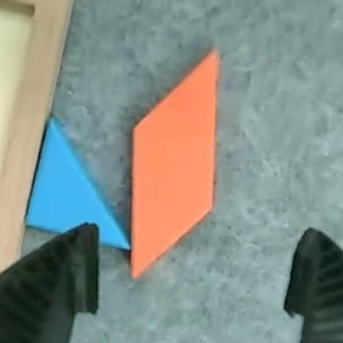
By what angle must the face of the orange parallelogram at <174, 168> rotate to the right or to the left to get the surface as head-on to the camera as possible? turn it 5° left
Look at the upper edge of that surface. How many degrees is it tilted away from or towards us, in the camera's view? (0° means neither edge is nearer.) 11° towards
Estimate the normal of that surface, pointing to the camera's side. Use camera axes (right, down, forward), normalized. (0.08, 0.19, -0.98)
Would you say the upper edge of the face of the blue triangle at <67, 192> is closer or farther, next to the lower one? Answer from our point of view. closer
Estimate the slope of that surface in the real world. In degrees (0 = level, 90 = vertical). 1°
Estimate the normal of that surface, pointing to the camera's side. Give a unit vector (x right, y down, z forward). (0.05, 0.17, -0.98)
